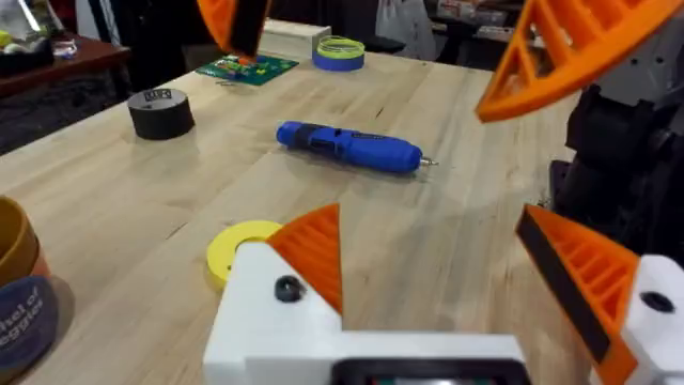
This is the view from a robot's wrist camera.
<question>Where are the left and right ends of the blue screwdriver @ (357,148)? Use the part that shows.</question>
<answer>(277,130) and (437,165)</answer>
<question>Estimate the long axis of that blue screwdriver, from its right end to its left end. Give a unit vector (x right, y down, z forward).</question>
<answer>x=-0.92, y=-0.24, z=0.31</answer>
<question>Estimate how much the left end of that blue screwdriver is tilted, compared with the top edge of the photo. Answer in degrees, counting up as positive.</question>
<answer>12</answer>
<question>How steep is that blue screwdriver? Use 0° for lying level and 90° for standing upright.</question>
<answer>1 degree</answer>
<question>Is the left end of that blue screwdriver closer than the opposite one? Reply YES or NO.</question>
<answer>NO</answer>
